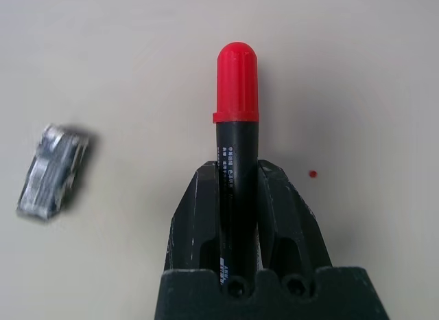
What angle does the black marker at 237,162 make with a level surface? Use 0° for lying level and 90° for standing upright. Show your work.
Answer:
Ends: lower 237,284; upper 236,42
Axis, upper to lower (right, down, forward): (0.00, 1.00, 0.00)
Up: (0.09, 0.05, -0.99)
Result: 3 deg
